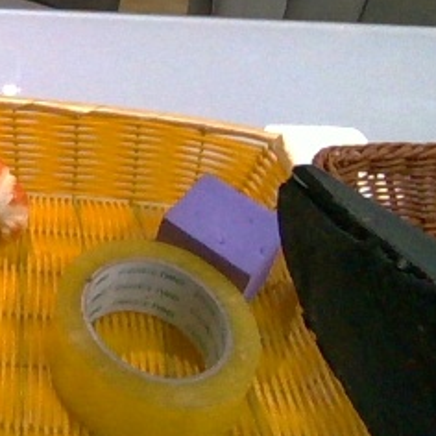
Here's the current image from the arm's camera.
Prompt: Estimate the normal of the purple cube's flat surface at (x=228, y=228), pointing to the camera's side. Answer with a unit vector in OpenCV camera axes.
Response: (0.28, -0.65, -0.70)

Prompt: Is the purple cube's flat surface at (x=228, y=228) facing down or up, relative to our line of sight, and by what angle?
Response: Up by 42°

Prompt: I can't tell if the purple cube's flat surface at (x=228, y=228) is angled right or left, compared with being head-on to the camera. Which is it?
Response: Right

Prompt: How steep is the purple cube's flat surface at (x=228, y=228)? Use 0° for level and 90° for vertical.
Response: 7°

